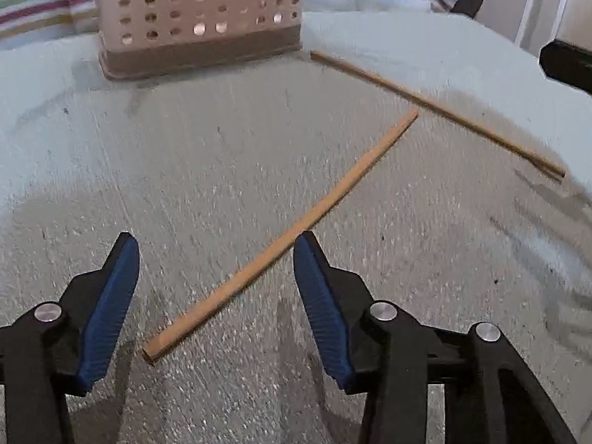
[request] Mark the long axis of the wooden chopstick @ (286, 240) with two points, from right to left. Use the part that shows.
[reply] (416, 110) and (143, 356)
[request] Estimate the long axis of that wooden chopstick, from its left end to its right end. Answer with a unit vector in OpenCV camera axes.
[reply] (0.60, -0.54, 0.59)
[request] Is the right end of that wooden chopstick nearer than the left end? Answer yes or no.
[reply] no
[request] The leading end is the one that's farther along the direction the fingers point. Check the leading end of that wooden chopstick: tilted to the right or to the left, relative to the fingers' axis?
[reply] right
